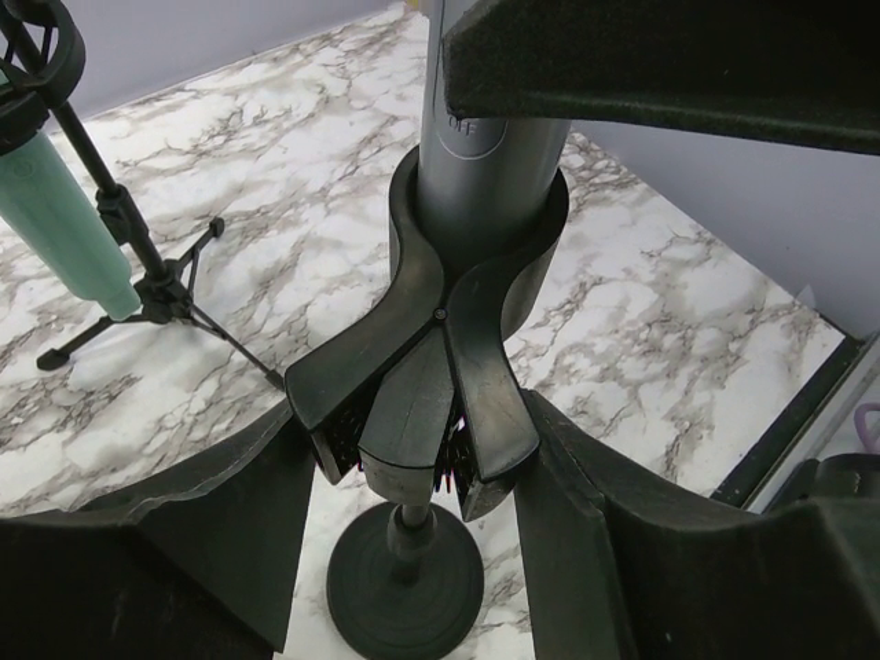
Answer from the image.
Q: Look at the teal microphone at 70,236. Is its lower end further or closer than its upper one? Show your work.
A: Ends: lower 128,317; upper 2,141
Axis, upper to lower (right, down, forward): (-0.15, 0.48, 0.86)
Result: Further.
